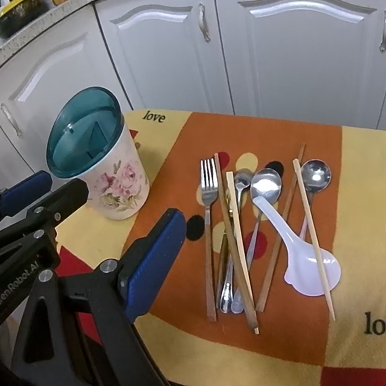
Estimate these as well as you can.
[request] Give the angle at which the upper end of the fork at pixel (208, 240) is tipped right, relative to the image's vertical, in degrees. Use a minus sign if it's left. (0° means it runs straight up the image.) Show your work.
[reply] Ends: upper (209, 158); lower (212, 321)
Result: -1
